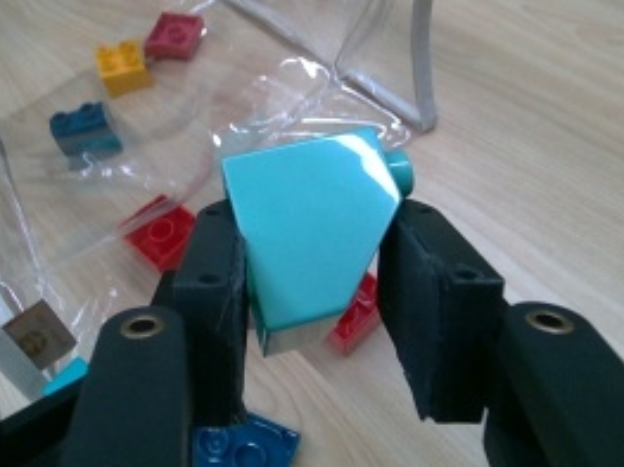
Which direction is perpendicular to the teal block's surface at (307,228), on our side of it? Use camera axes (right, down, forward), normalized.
x=0.07, y=-0.38, z=-0.92

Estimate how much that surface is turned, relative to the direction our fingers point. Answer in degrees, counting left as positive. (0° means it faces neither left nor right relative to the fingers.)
1

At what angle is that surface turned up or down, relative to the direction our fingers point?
43 deg up

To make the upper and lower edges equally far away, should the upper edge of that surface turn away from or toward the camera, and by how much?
Turn it 23 deg toward the camera

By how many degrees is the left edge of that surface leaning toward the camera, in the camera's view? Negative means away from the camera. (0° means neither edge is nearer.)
4

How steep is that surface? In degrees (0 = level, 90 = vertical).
10 deg

